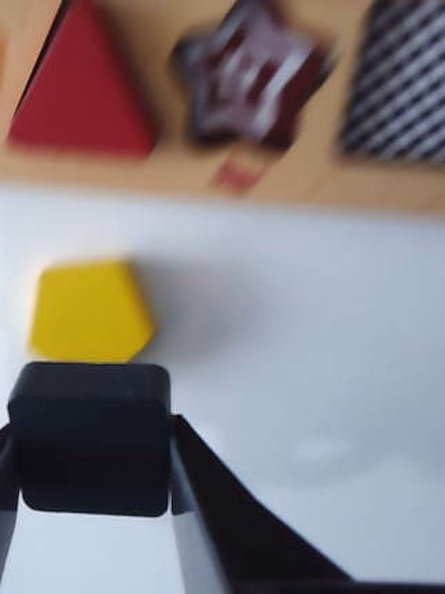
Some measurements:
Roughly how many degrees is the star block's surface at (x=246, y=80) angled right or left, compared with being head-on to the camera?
3° right

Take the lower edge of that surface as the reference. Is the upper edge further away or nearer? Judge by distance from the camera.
nearer

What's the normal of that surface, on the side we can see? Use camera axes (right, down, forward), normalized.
[0.01, 0.54, -0.84]

